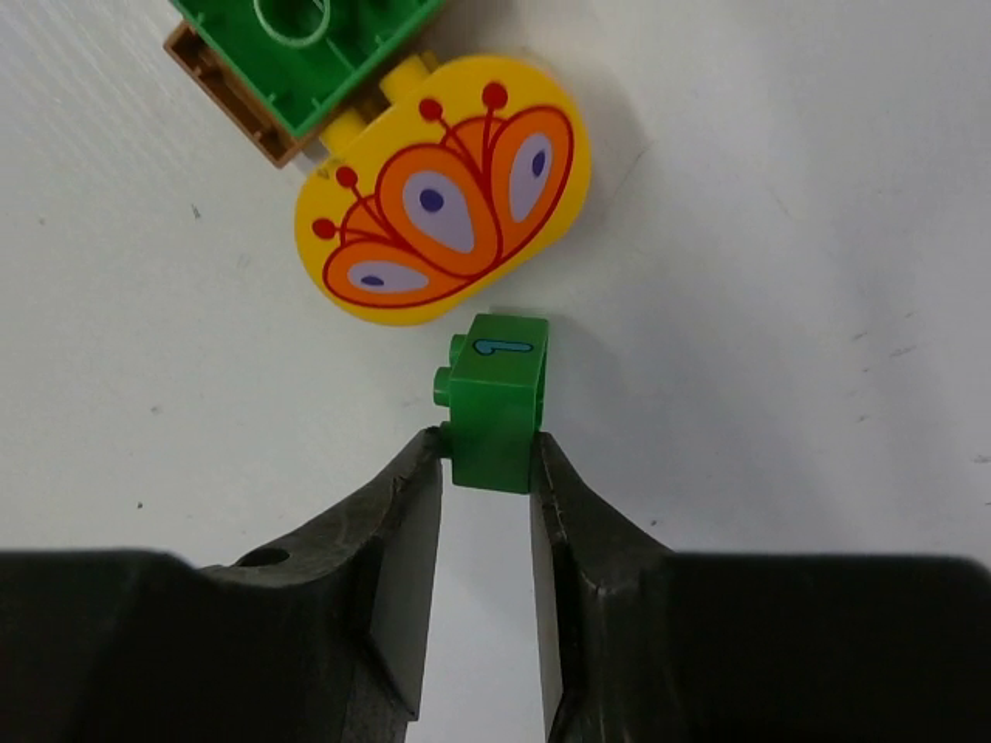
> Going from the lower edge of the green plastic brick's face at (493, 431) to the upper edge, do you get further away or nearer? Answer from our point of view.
nearer
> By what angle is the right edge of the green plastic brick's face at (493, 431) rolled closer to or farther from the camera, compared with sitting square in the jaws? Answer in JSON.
{"direction": "closer", "degrees": 9}
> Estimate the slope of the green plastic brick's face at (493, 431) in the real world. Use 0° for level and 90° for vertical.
7 degrees
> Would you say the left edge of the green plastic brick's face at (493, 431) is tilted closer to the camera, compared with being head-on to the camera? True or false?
false
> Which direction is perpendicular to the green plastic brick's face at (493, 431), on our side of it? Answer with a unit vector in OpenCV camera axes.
[-0.18, 0.51, -0.84]
